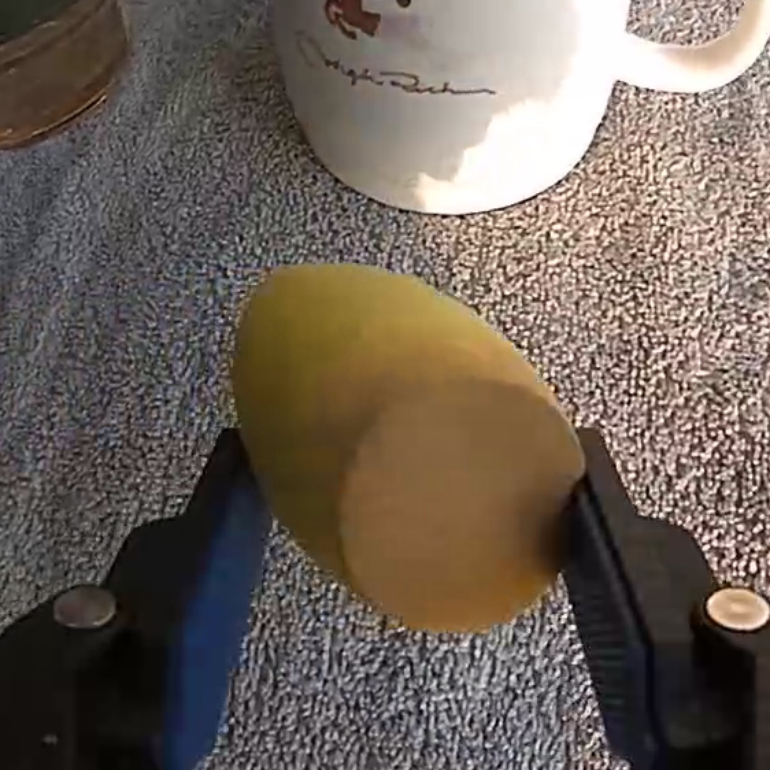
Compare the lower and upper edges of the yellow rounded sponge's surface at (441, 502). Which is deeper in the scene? the lower edge
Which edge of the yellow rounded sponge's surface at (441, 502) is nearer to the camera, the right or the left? the left edge
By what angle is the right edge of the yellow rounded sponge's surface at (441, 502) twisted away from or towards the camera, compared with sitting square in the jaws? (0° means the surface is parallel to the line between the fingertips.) away from the camera by 18 deg
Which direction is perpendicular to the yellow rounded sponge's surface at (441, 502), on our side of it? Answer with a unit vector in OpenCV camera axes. (0.29, 0.23, -0.93)
